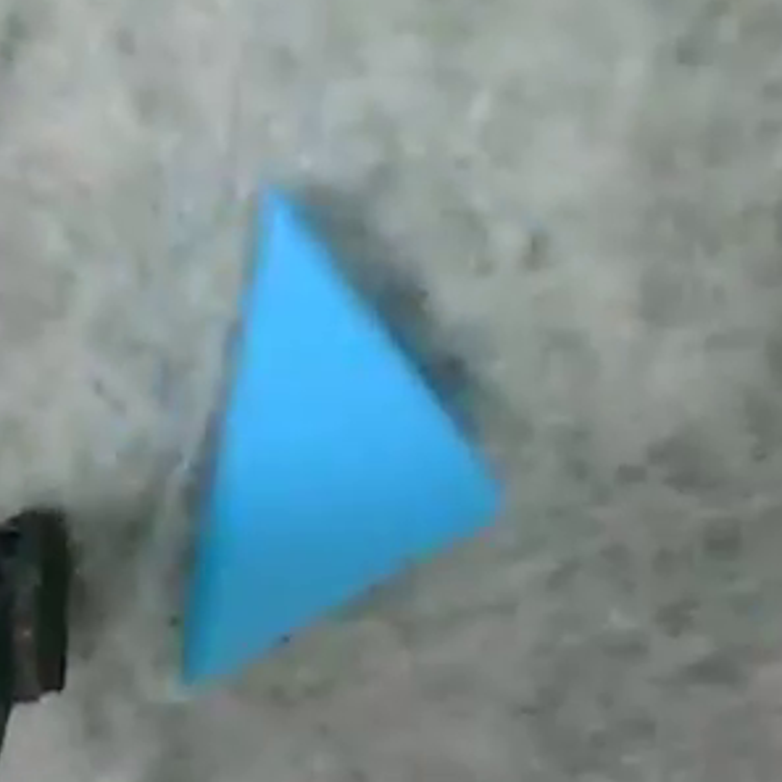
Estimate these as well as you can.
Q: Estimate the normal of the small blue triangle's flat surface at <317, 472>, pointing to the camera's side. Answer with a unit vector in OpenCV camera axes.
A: (0.18, 0.42, -0.89)
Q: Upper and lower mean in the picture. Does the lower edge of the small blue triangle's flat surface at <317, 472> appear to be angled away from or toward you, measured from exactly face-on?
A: Away.
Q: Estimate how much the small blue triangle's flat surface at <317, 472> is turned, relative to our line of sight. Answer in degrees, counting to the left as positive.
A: -8
